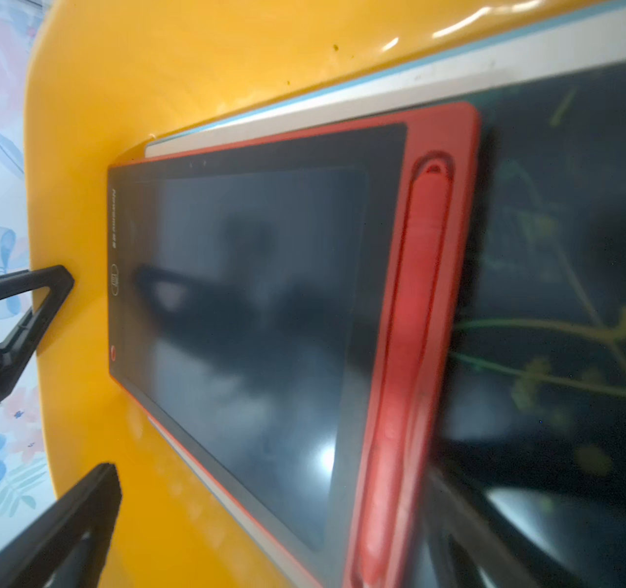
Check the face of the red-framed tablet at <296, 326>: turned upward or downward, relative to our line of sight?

down

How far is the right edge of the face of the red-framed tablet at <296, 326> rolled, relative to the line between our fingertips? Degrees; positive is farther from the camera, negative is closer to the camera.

-45

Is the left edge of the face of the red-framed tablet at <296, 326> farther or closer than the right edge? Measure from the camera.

farther

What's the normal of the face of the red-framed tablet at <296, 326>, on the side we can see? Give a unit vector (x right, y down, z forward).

x=-0.63, y=0.07, z=-0.77

